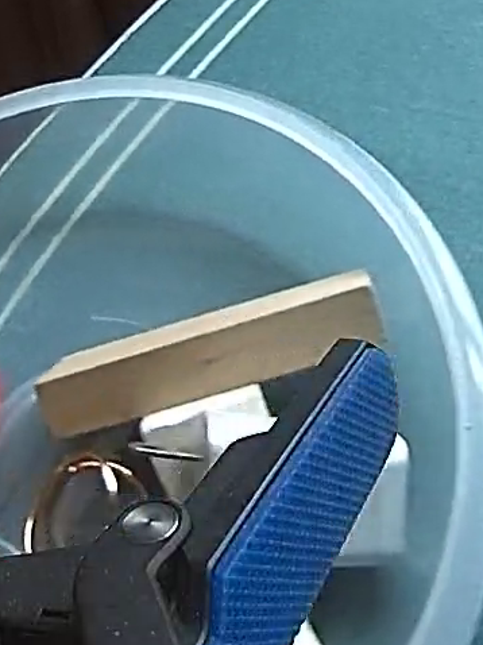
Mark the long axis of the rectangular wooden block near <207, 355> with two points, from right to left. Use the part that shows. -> <377, 298> and <39, 407>
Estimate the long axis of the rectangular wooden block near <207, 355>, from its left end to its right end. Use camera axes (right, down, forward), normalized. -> (0.93, -0.31, -0.17)
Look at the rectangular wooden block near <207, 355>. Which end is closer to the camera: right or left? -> Right.
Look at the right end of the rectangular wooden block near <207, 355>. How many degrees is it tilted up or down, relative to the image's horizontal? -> 18° up.
